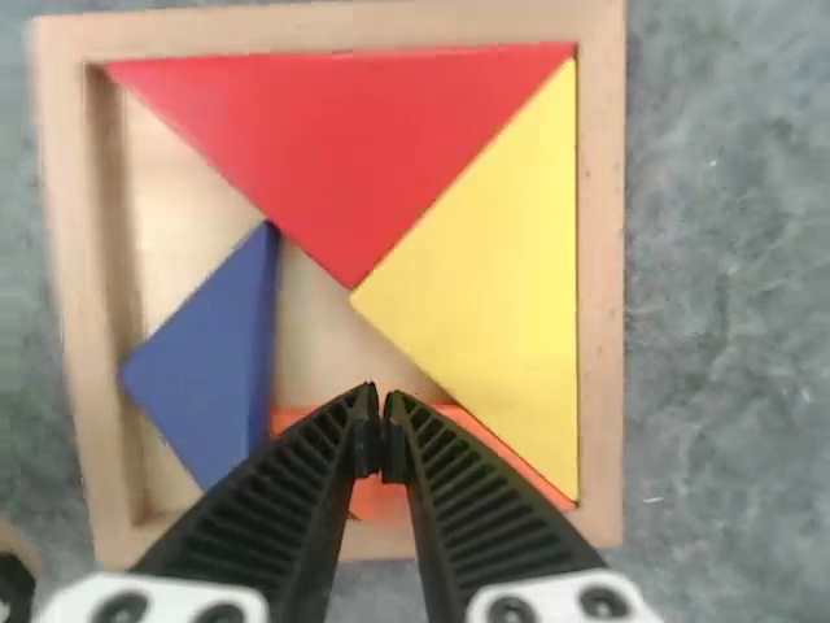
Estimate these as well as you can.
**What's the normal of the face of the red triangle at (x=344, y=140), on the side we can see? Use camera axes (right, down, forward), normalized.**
x=-0.02, y=0.13, z=-0.99

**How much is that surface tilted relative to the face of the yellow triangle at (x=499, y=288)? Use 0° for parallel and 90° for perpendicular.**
2°

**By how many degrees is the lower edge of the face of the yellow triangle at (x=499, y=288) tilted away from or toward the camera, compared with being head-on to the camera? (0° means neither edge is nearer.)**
7° away

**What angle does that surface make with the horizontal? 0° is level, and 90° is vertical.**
2°

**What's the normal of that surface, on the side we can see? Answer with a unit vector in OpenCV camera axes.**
x=0.00, y=0.16, z=-0.99

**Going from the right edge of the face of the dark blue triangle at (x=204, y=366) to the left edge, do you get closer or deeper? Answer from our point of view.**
deeper

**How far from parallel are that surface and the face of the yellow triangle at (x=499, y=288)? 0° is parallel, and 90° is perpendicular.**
10°

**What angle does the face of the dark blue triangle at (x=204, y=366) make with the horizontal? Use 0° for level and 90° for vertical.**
8°

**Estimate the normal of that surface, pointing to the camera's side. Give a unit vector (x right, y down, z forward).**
x=-0.10, y=0.03, z=-0.99

